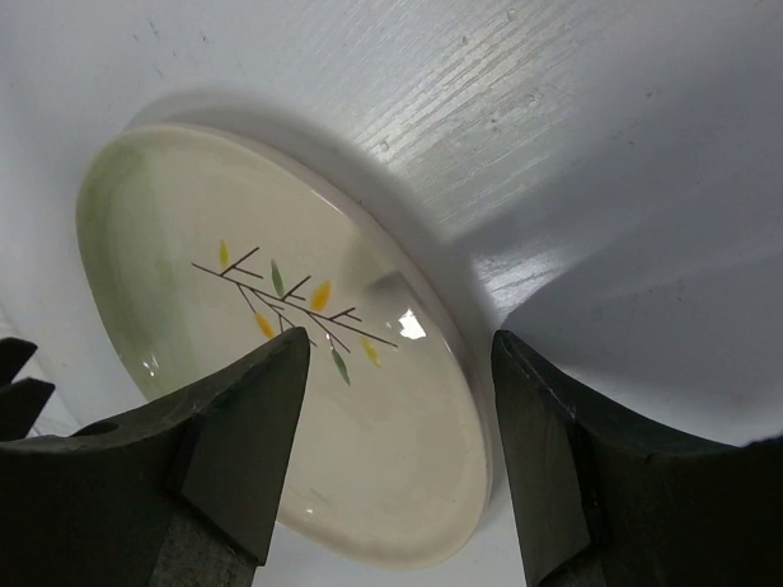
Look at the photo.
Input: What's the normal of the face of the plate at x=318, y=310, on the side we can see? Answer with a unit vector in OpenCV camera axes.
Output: (-0.50, 0.49, -0.71)
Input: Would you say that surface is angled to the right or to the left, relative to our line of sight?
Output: left
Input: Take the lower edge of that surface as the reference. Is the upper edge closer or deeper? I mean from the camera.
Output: closer
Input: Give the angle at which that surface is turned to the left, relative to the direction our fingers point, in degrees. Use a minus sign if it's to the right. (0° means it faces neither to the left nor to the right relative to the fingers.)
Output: 28
